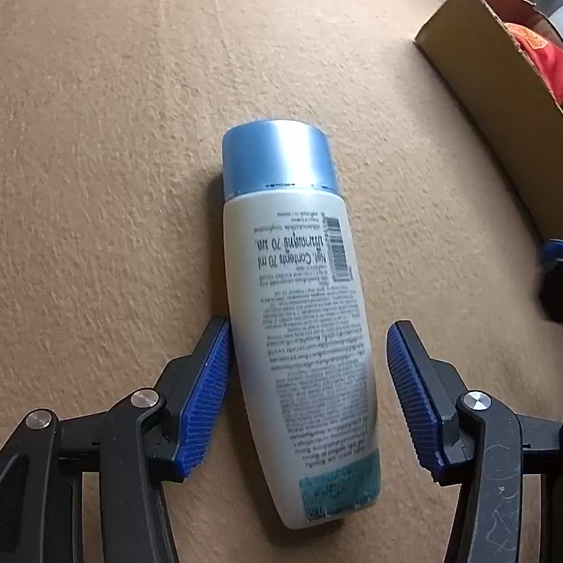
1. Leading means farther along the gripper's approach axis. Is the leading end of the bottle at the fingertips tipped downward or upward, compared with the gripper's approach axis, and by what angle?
60° up
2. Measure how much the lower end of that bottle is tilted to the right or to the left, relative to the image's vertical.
8° right
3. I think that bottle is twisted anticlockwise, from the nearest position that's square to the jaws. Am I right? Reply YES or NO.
YES
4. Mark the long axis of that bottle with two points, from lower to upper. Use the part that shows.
[328, 526] and [272, 118]
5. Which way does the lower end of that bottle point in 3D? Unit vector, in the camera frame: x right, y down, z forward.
x=0.12, y=0.99, z=-0.12
